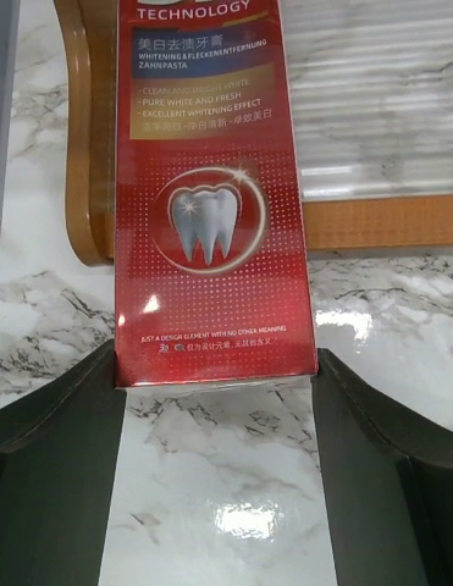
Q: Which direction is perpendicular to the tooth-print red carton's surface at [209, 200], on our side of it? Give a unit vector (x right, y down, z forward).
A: [-0.03, -0.25, -0.97]
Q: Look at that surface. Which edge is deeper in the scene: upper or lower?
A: upper
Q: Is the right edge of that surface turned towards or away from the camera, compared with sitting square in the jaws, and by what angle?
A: 0°
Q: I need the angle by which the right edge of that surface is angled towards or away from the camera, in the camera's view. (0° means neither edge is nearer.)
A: towards by 4°
